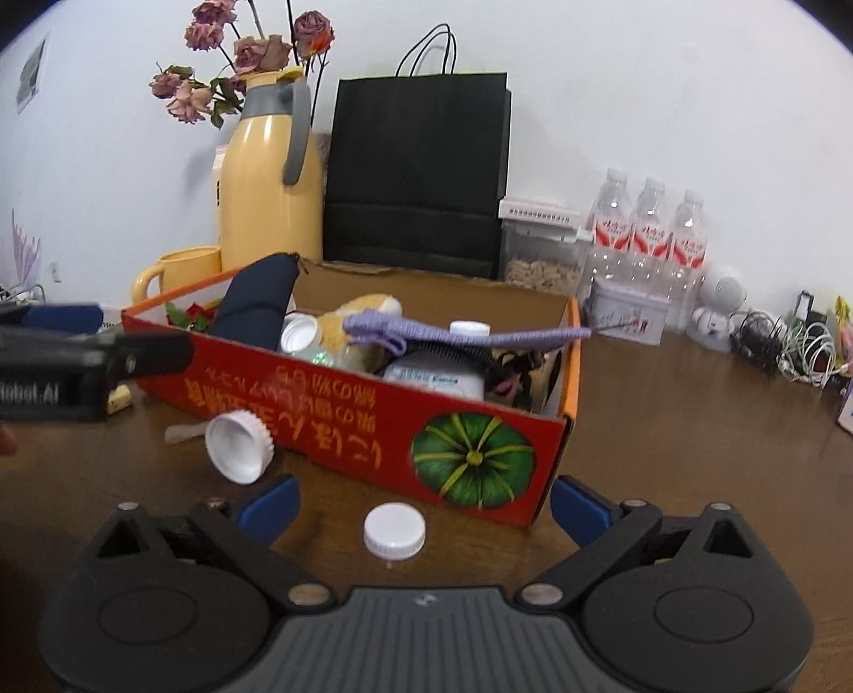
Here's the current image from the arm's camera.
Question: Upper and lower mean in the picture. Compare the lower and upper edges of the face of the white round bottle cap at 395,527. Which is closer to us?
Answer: the lower edge

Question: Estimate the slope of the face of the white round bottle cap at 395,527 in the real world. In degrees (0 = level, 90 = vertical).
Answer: 2°

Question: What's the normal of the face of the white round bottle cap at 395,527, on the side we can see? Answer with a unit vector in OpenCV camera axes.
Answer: x=0.04, y=-0.91, z=-0.42

